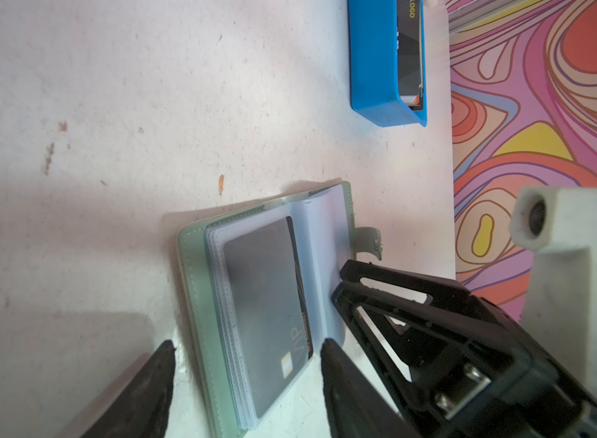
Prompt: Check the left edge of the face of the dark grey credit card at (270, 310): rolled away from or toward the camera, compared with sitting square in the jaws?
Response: toward the camera

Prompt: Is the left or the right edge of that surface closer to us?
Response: the left edge

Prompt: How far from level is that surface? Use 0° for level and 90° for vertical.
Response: 0 degrees

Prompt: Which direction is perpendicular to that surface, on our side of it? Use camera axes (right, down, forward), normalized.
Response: x=0.81, y=-0.01, z=-0.59

